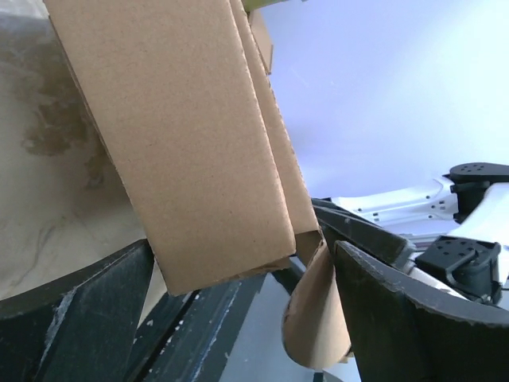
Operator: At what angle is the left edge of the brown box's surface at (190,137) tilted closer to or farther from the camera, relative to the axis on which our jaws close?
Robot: closer by 6 degrees
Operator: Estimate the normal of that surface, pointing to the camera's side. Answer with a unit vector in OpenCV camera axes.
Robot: x=0.10, y=0.16, z=-0.98
